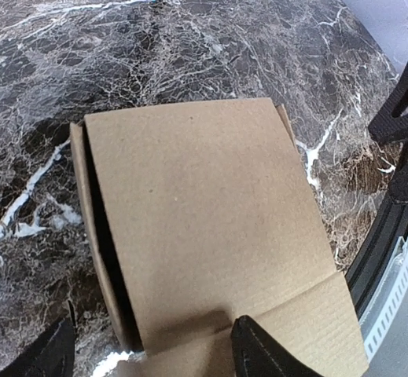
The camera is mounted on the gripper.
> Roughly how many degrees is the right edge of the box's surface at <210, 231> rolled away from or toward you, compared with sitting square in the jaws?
12 degrees away from me.
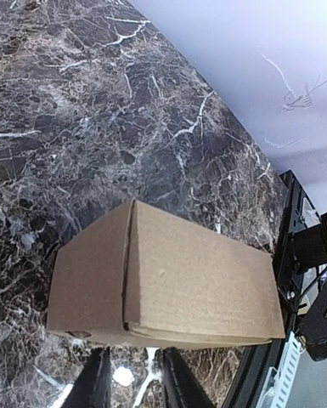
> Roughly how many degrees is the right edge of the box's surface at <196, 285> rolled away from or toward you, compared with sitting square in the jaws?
34 degrees away from me.
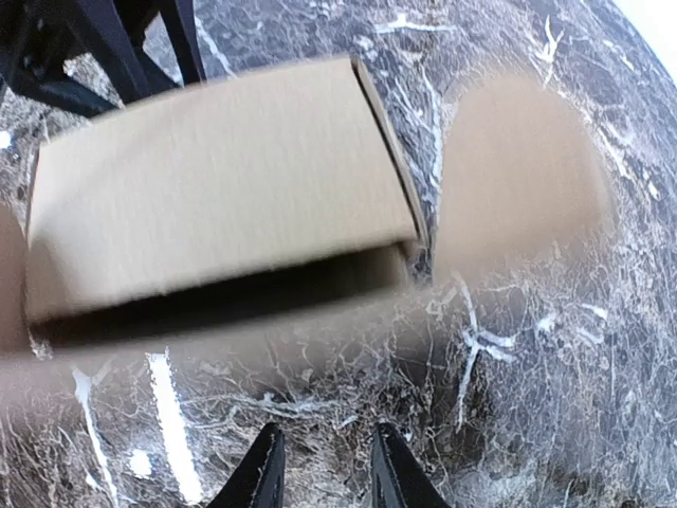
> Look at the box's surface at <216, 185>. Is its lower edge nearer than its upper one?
Yes.
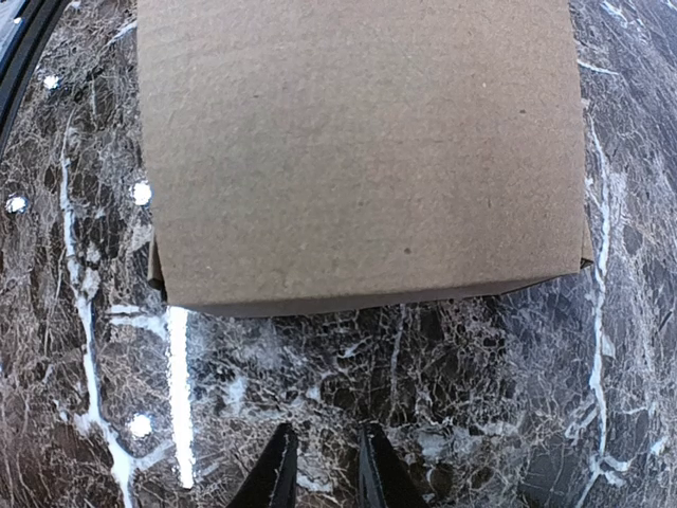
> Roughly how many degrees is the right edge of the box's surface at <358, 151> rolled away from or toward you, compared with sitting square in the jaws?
1 degree toward me.
